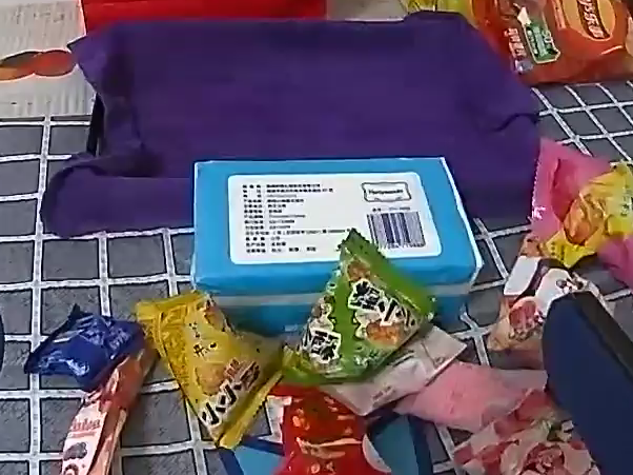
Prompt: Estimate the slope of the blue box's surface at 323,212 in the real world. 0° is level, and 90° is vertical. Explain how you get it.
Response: Normal (right, down, forward): x=0.10, y=-0.62, z=-0.78
Up: x=0.10, y=-0.67, z=-0.74
Result: 4°

